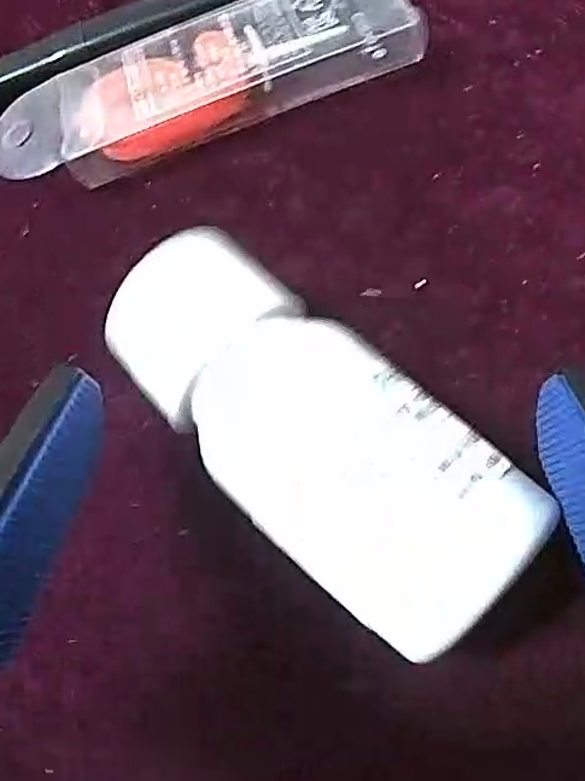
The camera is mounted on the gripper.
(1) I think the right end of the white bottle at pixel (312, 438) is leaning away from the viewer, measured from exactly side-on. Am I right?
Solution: no
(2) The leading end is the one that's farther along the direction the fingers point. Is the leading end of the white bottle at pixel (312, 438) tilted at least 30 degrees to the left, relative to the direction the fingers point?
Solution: yes
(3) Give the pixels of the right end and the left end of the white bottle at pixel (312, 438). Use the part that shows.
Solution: (498, 598) and (135, 265)
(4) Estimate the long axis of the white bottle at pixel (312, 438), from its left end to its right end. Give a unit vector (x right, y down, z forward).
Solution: (0.67, 0.62, -0.42)
